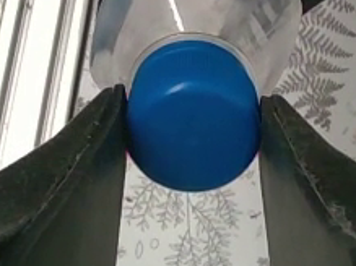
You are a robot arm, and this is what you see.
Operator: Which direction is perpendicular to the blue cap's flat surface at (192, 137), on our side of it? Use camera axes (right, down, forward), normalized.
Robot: [-0.03, 0.52, -0.86]
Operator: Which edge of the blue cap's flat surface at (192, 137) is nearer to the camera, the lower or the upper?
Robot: upper
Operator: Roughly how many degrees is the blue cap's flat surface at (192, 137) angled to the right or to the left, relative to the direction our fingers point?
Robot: 1° right
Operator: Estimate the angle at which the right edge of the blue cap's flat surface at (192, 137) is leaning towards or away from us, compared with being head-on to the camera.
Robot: 0°
